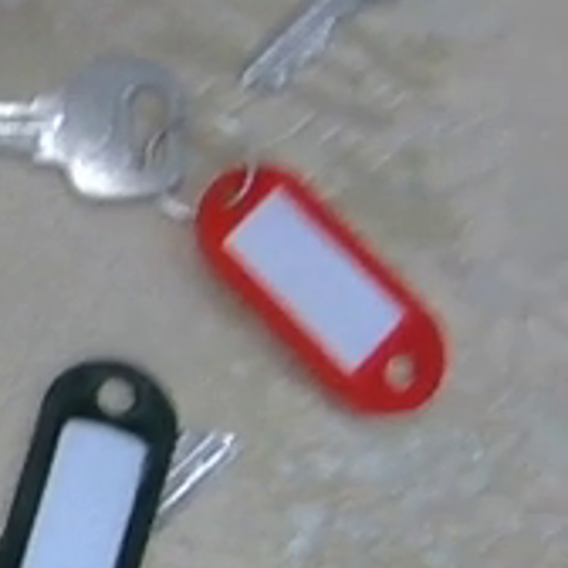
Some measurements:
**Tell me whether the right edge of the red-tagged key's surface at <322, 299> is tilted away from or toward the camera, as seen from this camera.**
away

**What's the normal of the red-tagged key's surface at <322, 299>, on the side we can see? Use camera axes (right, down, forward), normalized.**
[0.46, -0.08, -0.89]

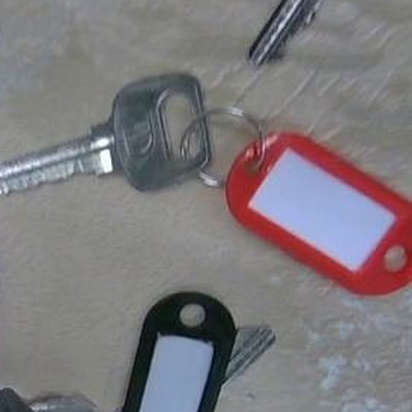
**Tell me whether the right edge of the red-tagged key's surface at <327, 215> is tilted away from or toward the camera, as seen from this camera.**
away

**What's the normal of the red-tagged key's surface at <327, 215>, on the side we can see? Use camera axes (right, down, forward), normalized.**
[0.28, 0.12, -0.95]

